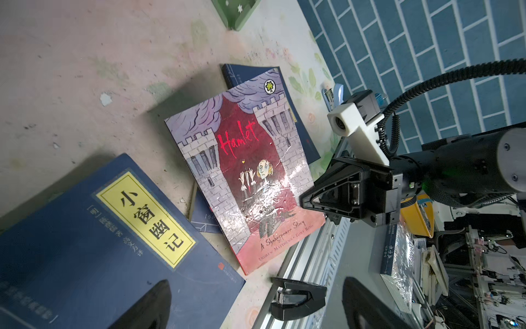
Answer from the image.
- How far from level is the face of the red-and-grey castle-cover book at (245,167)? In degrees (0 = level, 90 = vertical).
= 28 degrees.
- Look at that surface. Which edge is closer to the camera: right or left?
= The left edge.
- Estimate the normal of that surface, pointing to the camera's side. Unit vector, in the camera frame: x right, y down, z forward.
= x=0.37, y=0.09, z=-0.93
